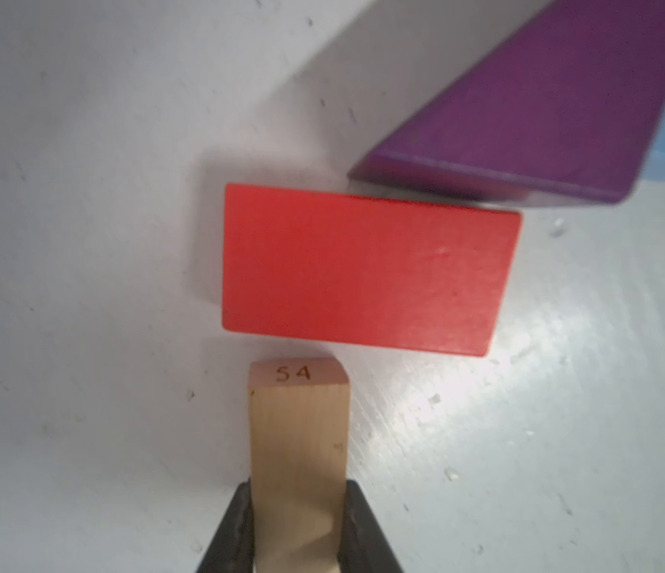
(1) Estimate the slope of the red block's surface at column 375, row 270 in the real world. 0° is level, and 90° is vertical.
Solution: 1°
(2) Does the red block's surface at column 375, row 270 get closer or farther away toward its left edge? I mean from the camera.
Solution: closer
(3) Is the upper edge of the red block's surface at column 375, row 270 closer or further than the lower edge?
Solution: closer
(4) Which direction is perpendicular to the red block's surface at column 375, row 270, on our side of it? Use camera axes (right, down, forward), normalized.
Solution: (0.11, 0.23, -0.97)
